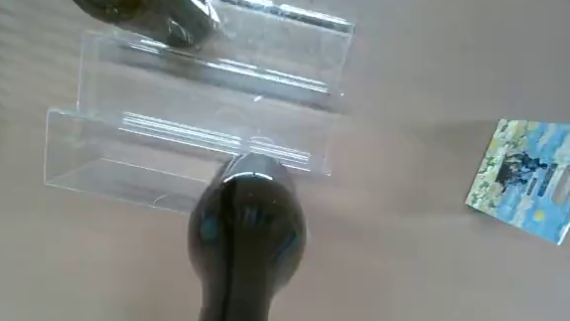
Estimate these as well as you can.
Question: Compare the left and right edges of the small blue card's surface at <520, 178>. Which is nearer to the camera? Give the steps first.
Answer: Normal (right, down, forward): [-0.95, -0.23, -0.21]
Result: The right edge

